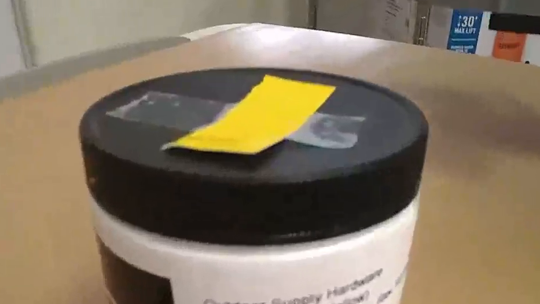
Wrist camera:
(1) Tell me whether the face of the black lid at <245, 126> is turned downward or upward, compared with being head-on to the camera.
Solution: upward
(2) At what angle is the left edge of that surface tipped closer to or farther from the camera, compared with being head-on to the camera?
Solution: closer to the camera by 2°
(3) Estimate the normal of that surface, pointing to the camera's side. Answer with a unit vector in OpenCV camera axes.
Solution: [0.03, -0.91, -0.40]
